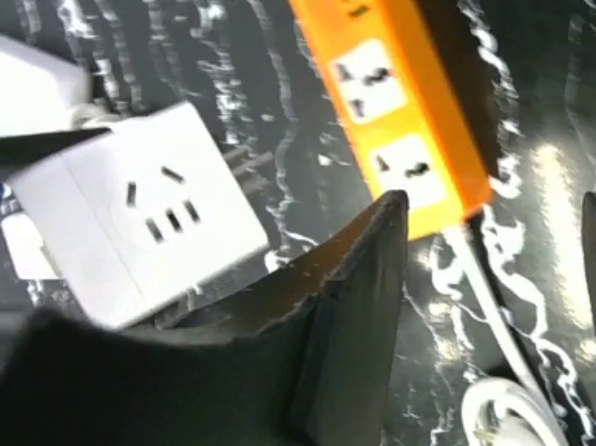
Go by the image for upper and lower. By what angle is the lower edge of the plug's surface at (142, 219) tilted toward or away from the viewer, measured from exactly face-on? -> 4 deg toward
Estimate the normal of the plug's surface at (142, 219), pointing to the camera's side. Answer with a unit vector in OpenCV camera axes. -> [0.21, -0.06, -0.98]
